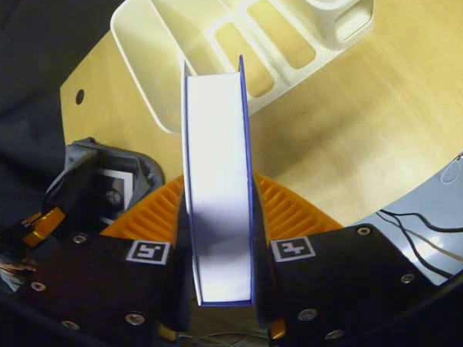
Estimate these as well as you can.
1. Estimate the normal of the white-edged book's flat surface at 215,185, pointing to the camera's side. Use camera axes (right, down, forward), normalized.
(0.03, 0.06, -1.00)
